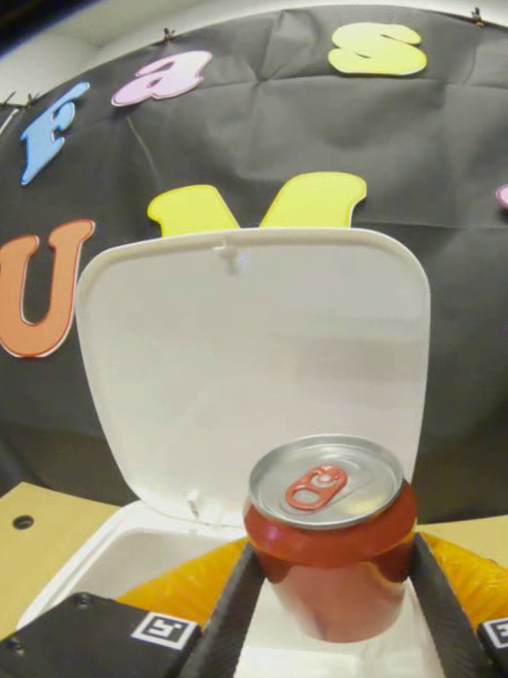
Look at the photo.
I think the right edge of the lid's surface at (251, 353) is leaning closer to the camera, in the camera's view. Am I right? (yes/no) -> yes
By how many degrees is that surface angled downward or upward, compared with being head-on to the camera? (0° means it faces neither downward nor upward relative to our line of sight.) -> down by 15 degrees
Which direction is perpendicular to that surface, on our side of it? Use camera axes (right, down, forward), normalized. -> x=-0.21, y=0.21, z=-0.95
